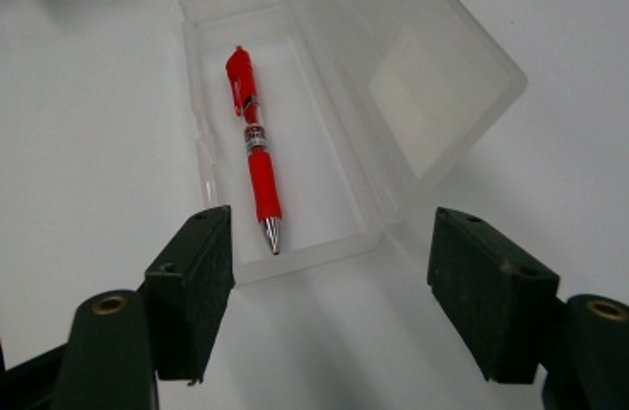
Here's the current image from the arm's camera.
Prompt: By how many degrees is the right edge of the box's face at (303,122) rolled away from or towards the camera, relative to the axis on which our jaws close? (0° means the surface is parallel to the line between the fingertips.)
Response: towards by 6°

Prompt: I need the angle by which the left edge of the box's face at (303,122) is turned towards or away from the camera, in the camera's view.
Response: away by 6°

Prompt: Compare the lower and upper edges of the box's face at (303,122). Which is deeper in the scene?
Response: upper

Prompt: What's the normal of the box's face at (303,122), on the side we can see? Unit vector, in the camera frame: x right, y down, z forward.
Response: (-0.05, -0.52, -0.85)

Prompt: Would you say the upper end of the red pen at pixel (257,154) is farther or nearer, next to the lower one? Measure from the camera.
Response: farther

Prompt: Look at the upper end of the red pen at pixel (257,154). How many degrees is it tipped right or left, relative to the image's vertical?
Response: left by 12°

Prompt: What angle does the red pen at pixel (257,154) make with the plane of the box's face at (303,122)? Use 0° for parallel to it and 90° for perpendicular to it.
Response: 1°

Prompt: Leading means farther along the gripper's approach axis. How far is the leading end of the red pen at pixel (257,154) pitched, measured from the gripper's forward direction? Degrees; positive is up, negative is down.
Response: 40

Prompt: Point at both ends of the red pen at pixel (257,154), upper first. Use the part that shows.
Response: (235,47) and (278,253)

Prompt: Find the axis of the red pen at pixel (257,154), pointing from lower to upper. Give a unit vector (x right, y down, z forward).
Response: (-0.24, -0.83, 0.51)

